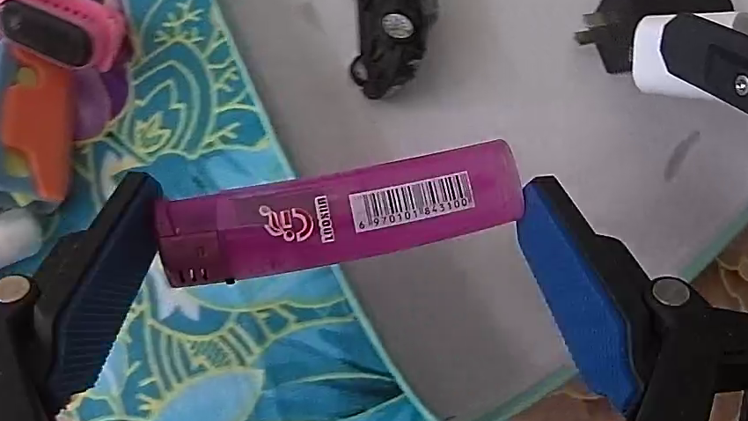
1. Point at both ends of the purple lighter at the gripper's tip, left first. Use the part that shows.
157,249 and 521,175
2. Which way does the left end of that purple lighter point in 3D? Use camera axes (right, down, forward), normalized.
[-0.96, 0.21, -0.18]
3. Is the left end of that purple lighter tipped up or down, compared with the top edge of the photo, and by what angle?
11° down
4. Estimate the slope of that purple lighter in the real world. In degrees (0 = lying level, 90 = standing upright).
3°
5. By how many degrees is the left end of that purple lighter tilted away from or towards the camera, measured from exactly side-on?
8° towards the camera
